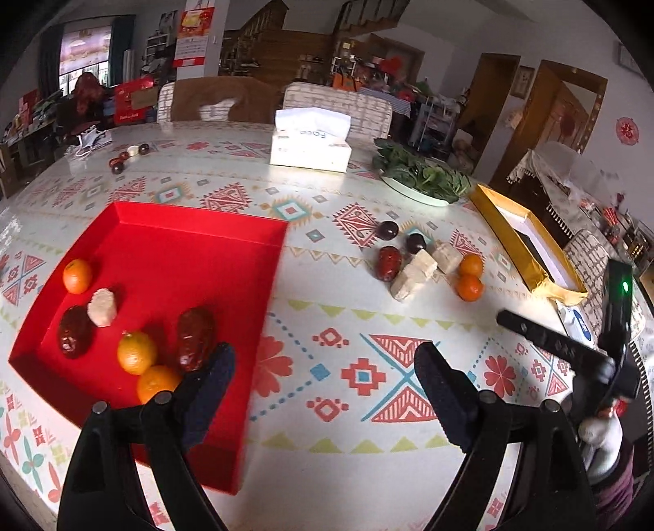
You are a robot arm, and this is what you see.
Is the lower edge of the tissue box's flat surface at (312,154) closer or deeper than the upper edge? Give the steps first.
Normal (right, down, forward): x=0.15, y=0.71, z=-0.69
Result: deeper
